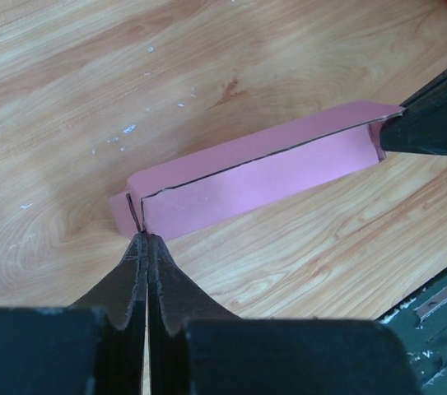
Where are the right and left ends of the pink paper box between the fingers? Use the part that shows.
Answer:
(406, 116) and (115, 221)
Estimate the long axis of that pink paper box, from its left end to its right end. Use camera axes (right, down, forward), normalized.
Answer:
x=0.88, y=-0.33, z=0.33
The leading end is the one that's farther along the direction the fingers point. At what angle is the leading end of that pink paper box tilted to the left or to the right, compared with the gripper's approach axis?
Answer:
right by 69°
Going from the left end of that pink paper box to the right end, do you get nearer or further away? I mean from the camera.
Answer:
further away
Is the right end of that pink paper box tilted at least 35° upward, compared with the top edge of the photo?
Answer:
nope
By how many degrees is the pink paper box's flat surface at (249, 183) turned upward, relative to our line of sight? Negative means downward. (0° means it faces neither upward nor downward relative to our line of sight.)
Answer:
-9
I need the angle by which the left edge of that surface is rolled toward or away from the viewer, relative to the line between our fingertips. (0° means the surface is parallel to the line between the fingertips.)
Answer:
toward by 11°
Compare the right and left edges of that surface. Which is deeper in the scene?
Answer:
right
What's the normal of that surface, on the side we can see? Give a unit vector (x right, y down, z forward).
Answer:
x=0.39, y=0.18, z=-0.90
